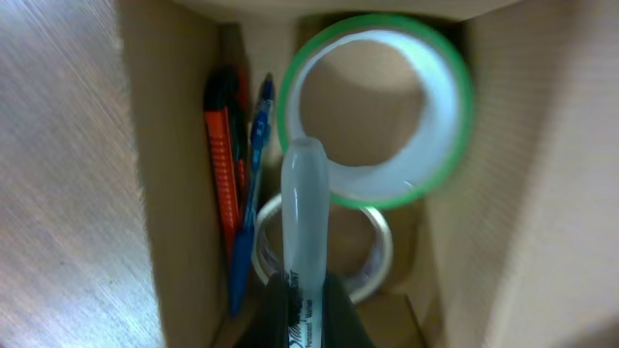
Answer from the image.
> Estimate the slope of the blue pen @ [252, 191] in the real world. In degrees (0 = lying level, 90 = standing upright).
14°
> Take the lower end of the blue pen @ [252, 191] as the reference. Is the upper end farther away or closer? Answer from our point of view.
Closer
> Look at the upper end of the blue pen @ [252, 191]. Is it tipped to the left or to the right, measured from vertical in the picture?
To the right
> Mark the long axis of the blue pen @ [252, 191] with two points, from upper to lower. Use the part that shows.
[268, 74] and [234, 315]
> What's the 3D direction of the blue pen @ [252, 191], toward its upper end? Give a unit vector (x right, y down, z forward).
(0.15, -0.98, -0.09)
